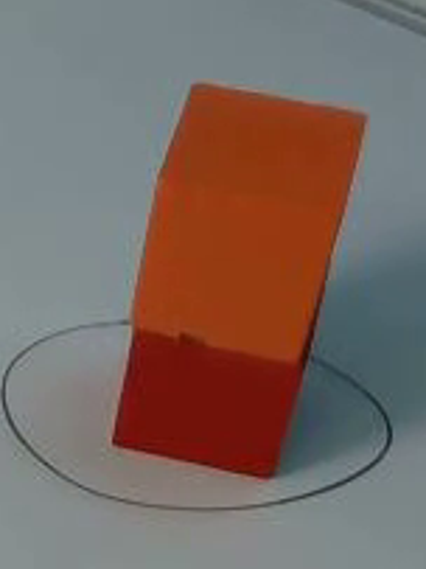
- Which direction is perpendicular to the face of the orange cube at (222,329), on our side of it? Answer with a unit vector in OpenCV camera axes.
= [-0.18, 0.59, -0.79]
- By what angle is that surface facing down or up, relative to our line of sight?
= 38° down
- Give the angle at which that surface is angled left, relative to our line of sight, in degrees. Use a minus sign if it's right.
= 13
